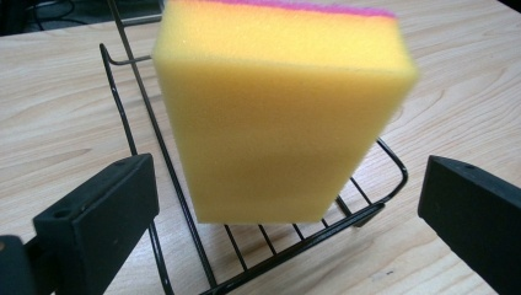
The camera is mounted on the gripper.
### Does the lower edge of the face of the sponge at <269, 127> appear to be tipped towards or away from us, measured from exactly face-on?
Away.

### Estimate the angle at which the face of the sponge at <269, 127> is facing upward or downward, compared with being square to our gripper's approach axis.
35 degrees down.

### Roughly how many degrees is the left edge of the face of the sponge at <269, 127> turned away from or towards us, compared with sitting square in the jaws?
3 degrees towards.

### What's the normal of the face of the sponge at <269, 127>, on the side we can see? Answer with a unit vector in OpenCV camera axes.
[0.05, 0.79, -0.61]

